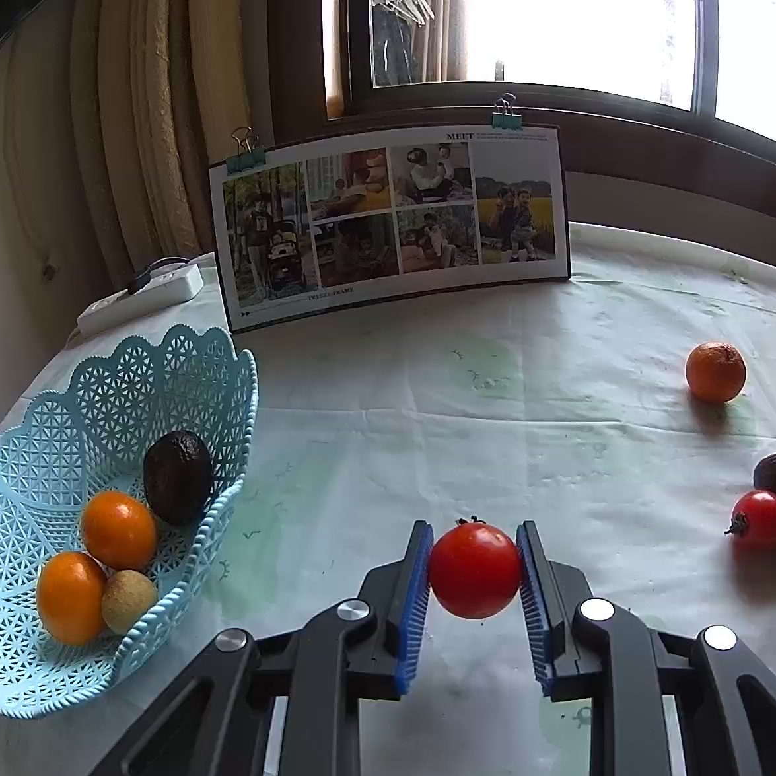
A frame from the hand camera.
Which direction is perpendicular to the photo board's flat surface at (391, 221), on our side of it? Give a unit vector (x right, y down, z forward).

(0.07, 0.32, -0.95)

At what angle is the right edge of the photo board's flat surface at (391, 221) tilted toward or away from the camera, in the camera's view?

4 degrees away

